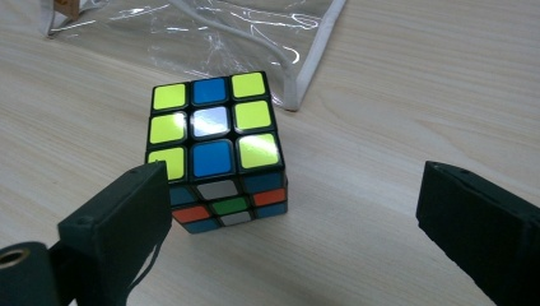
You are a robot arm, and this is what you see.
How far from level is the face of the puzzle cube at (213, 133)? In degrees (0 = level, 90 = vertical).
1°

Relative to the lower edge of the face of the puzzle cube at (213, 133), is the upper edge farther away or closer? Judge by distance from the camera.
Farther away

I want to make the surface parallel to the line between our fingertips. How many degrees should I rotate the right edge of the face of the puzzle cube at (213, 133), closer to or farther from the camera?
Turn it 4° farther from the camera

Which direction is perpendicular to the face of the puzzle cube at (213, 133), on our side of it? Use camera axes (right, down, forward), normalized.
x=-0.06, y=-0.53, z=-0.85

